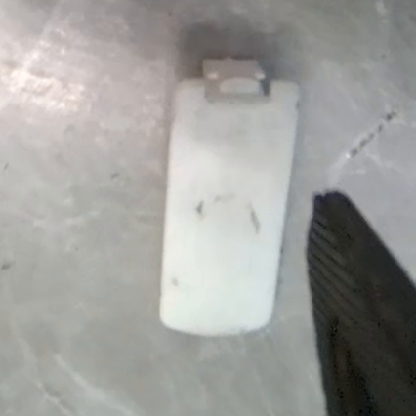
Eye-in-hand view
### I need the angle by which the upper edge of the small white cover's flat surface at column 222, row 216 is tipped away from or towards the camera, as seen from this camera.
towards by 47°

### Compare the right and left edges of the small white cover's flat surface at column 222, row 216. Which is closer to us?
left

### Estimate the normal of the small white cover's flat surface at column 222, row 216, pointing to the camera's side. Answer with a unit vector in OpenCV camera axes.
x=0.13, y=0.72, z=-0.69

